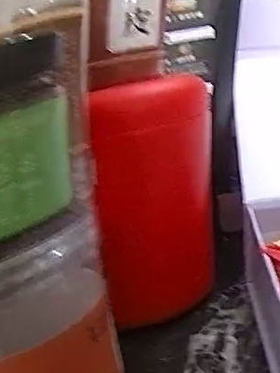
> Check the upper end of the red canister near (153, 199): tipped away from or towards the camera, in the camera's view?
towards the camera
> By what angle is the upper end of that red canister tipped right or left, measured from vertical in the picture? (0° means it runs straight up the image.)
left by 1°
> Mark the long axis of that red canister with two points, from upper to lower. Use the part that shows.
(157, 77) and (160, 321)
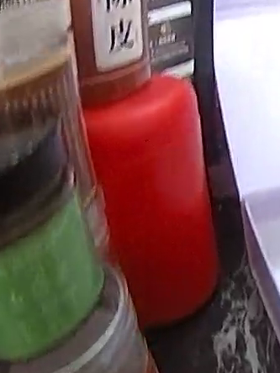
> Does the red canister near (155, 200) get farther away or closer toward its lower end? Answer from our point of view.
farther away
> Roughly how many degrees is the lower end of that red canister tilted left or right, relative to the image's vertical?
right by 10°
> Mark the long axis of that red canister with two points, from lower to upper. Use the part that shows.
(182, 319) and (139, 78)
